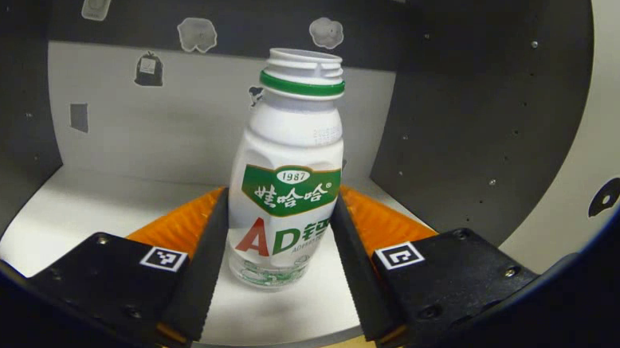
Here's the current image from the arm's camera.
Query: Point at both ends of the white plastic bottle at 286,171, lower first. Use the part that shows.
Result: 256,287 and 310,51
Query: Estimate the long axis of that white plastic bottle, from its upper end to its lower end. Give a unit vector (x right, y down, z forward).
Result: x=-0.19, y=0.87, z=0.46
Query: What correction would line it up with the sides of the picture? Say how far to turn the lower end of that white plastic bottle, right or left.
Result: turn it right by 13°
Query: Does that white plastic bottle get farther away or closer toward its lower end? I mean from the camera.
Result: farther away
